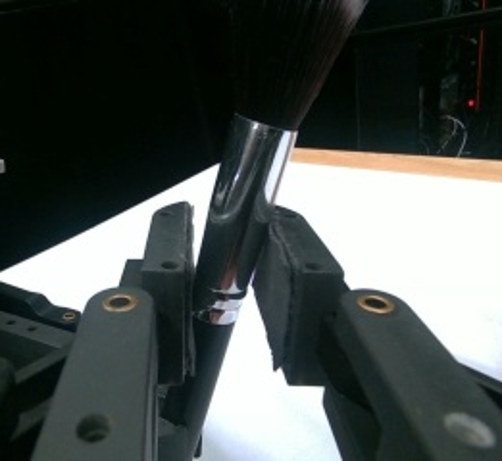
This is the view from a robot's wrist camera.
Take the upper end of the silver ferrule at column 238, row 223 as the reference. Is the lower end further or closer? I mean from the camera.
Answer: Further
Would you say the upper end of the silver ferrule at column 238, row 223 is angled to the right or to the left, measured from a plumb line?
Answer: To the right
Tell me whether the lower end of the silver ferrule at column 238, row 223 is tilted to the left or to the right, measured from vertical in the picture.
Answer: To the left
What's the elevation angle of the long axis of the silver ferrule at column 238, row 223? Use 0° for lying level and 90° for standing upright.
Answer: 63°
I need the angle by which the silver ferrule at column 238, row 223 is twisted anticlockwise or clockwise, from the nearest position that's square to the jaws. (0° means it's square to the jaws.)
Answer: Clockwise by 13°
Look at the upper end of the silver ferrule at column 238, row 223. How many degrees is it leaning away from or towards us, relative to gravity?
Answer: Away from us by 6°
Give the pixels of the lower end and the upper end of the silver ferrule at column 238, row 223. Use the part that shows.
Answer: column 209, row 322 and column 266, row 122
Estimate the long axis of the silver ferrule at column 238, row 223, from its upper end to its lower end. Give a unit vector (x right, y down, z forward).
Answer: (-0.27, 0.91, 0.30)
